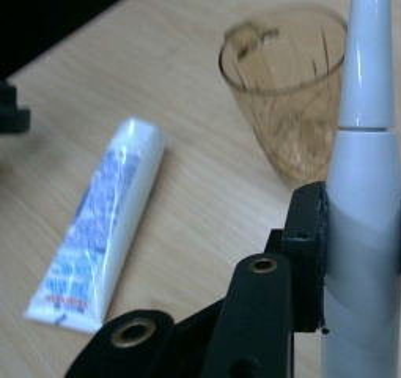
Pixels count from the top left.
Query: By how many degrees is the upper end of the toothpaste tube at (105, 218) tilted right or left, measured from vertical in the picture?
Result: 22 degrees right
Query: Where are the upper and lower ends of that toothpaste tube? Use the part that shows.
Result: (143, 122) and (59, 330)
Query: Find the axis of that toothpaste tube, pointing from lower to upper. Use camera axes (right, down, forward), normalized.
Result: x=0.29, y=-0.94, z=0.20
